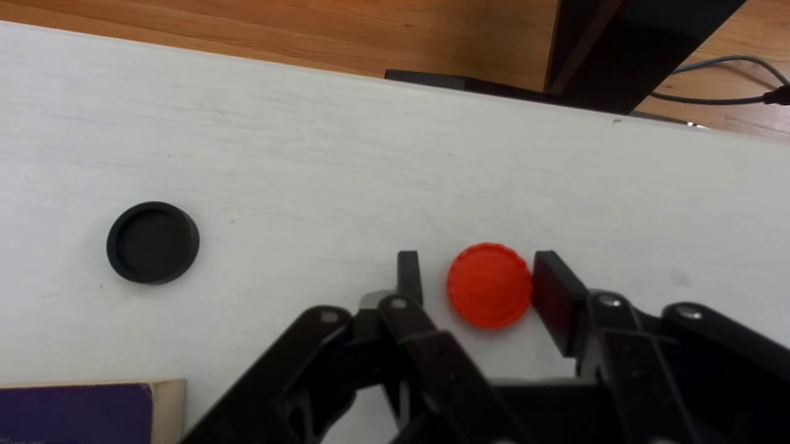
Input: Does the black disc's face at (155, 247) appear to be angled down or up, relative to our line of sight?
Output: up
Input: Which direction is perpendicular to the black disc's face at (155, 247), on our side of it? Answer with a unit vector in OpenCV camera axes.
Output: x=0.03, y=-0.23, z=-0.97
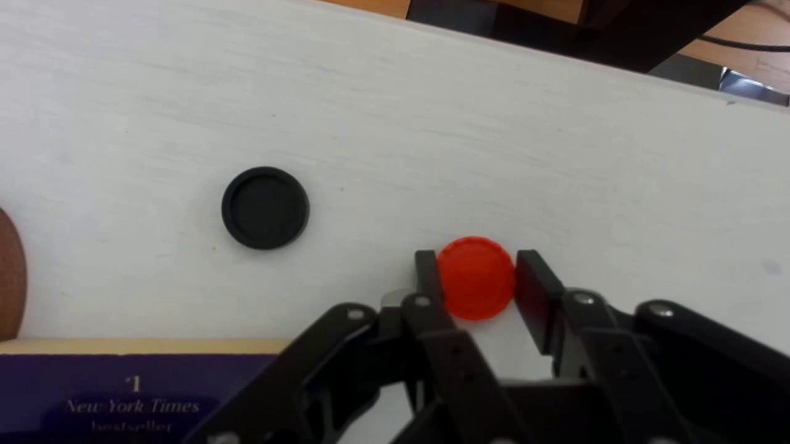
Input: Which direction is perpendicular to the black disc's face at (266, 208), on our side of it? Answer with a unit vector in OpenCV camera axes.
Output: x=0.06, y=-0.06, z=-1.00
